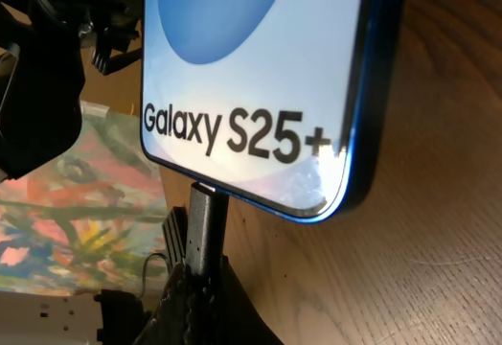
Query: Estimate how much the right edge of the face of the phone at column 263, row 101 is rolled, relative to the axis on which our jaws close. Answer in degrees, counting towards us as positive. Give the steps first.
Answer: Normal (right, down, forward): [-0.63, 0.06, -0.78]
Line between the fingertips: [0.98, 0.01, 0.18]
Result: 49
